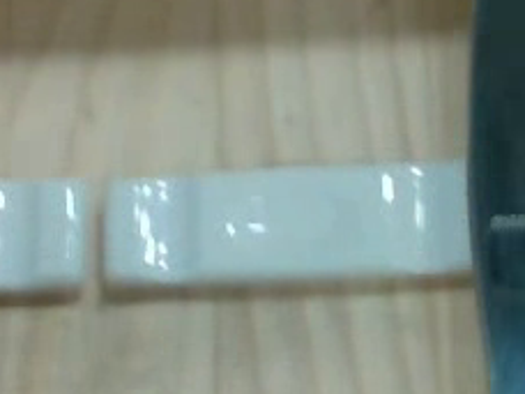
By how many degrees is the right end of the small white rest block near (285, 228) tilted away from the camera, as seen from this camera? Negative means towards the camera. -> -4
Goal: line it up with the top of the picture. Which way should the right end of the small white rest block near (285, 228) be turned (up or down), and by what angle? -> turn it 4° down
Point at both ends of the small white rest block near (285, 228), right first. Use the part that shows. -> (467, 216) and (103, 240)
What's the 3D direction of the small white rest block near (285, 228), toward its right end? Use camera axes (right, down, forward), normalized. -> x=0.99, y=-0.07, z=-0.08
